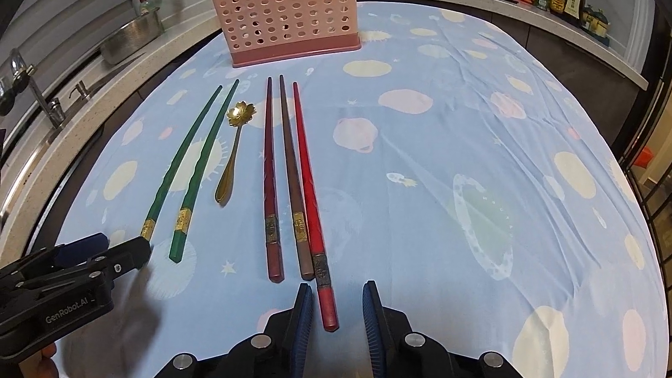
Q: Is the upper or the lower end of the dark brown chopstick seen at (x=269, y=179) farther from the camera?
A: upper
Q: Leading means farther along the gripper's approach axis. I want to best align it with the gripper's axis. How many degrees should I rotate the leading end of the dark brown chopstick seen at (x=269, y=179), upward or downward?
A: turn it 42° down
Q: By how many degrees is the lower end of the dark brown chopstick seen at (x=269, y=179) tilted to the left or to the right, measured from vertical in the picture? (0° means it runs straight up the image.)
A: 2° right
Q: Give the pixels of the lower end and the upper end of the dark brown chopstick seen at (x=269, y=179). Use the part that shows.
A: (x=276, y=282) and (x=269, y=77)
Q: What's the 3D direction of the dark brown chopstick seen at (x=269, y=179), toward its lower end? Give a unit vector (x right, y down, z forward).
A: (0.19, 0.73, -0.65)
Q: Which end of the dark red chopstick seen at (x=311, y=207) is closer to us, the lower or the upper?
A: lower
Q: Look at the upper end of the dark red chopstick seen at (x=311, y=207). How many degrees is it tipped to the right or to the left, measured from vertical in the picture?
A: 9° left
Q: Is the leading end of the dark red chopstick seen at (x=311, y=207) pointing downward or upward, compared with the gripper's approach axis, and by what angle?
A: 42° up
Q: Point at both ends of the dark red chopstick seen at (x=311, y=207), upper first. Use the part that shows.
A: (x=294, y=82) and (x=332, y=331)
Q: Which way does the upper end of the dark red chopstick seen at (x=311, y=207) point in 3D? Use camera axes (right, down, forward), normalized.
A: (-0.17, -0.74, 0.65)
